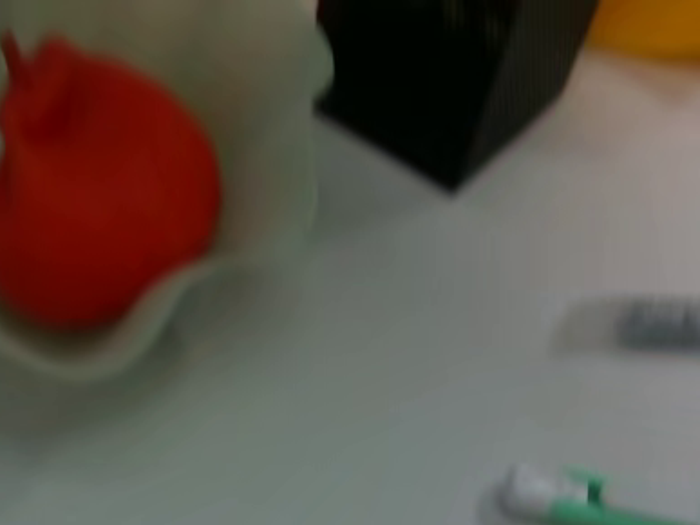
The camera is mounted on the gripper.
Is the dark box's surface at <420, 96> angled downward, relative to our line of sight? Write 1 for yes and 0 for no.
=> 1
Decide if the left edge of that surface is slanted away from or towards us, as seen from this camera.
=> Away
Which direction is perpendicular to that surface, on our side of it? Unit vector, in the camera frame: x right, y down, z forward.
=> x=-0.58, y=0.54, z=-0.61
